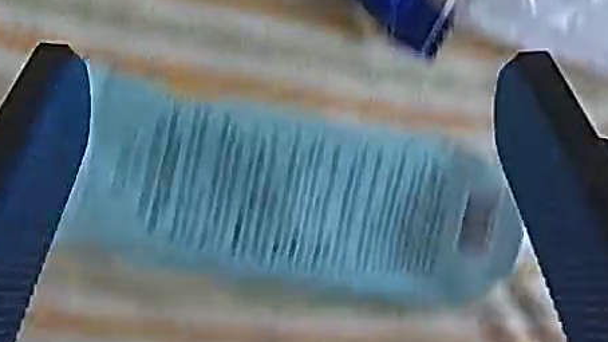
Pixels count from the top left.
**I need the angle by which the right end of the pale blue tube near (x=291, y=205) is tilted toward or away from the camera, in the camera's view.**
16° away from the camera.

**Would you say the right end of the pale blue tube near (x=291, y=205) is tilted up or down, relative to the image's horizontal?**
Down.

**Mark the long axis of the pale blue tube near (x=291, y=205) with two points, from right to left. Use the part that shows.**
(x=520, y=241) and (x=65, y=150)

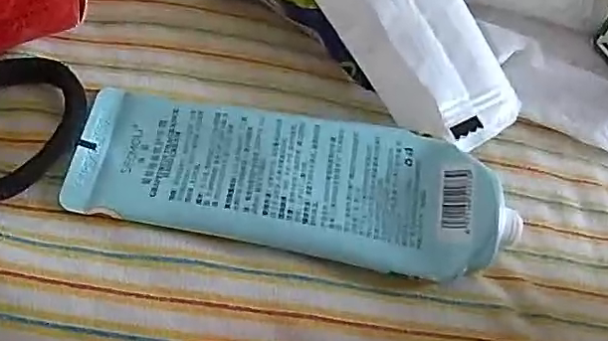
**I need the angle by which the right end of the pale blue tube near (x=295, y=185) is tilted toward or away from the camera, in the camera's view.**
2° away from the camera.

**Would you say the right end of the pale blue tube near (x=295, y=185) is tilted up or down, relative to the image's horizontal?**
Down.

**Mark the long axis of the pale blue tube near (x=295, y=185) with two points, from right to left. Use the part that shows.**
(x=519, y=238) and (x=68, y=143)

